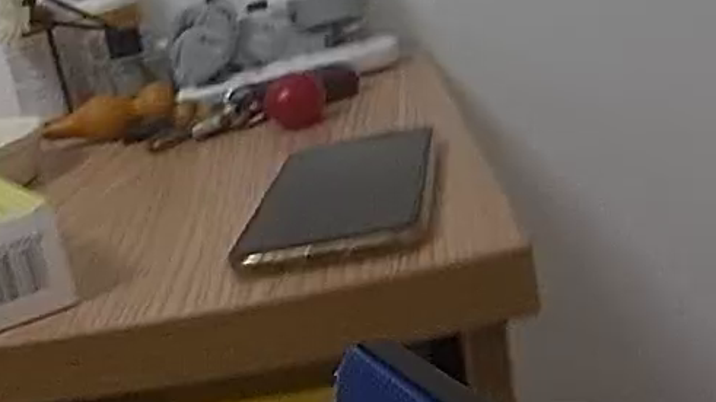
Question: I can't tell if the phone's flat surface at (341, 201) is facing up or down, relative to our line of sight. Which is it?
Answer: Up.

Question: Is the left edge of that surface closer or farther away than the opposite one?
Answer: Farther away.

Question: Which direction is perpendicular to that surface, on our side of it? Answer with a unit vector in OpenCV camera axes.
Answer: x=-0.20, y=-0.94, z=-0.29

